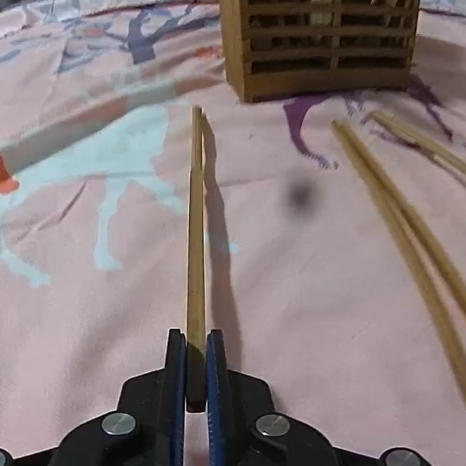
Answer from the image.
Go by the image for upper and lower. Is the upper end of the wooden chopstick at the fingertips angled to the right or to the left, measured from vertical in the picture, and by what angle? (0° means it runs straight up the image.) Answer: 0°
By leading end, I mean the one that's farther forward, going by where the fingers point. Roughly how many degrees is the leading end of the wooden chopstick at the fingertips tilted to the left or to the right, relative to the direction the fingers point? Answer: right by 1°
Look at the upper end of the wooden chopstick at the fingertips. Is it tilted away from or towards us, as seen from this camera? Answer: away
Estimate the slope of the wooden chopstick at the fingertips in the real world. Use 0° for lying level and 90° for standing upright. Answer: 4°
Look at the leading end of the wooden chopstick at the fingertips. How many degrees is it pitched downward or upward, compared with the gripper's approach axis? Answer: up by 25°
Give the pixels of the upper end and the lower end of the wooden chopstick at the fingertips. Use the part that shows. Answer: x=197, y=106 and x=196, y=351
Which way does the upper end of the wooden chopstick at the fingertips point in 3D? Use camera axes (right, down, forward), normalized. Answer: x=-0.06, y=-0.64, z=0.77
